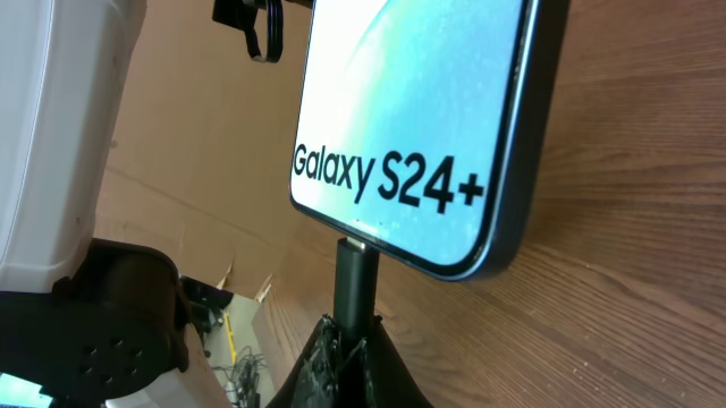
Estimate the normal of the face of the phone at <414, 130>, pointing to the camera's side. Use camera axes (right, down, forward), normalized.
x=-0.75, y=-0.10, z=-0.65
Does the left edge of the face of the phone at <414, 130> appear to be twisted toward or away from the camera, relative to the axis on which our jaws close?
away
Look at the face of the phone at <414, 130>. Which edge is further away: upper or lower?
upper
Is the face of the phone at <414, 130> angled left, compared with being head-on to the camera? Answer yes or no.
yes
